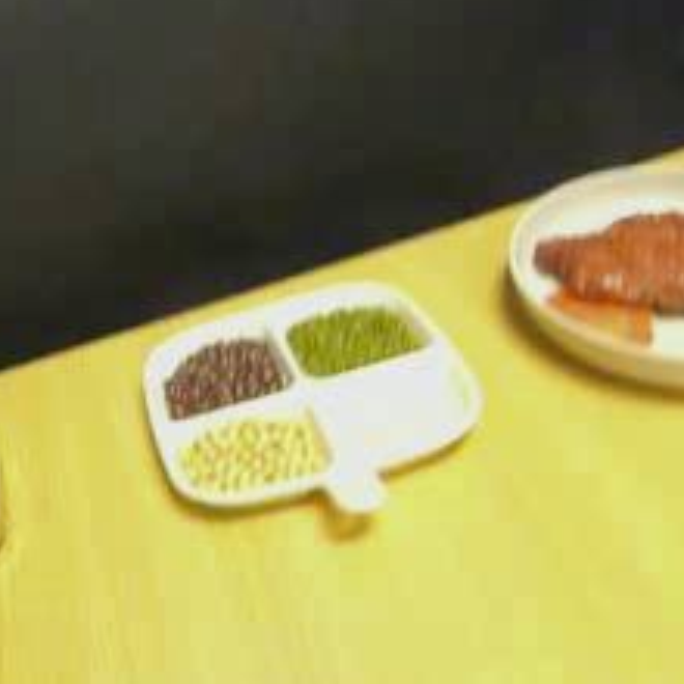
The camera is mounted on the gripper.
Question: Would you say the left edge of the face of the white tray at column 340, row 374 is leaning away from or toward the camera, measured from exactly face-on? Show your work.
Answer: Normal (right, down, forward): (-0.13, -0.82, -0.55)
Result: Away from the camera.

